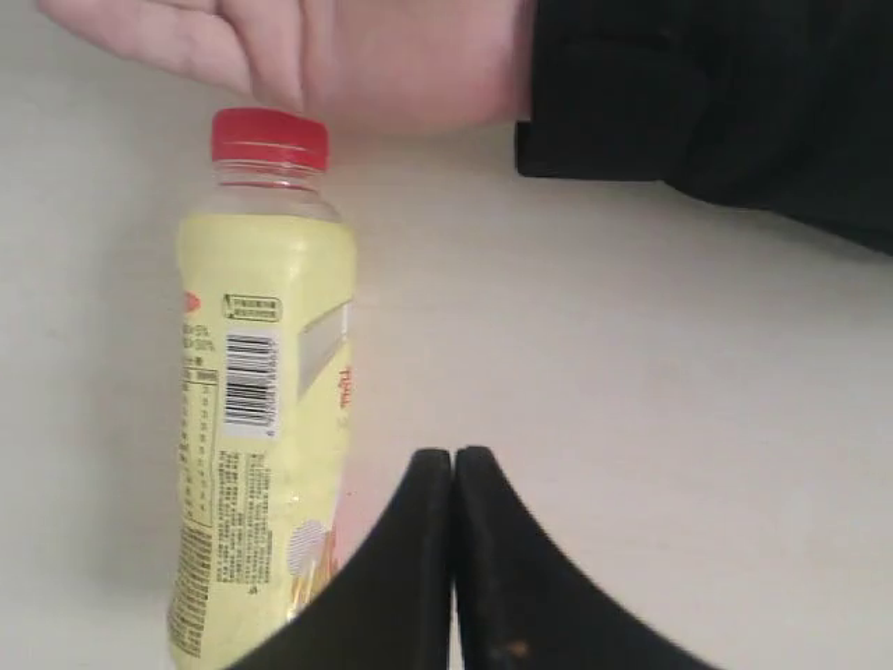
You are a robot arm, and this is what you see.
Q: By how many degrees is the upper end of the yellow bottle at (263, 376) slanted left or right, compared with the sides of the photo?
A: 0°.
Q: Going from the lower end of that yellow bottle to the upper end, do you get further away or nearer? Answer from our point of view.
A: Nearer.
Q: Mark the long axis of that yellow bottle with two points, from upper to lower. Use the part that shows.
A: (260, 109) and (263, 664)
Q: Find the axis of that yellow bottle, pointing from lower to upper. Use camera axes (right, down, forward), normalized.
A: (0.01, -0.99, -0.10)
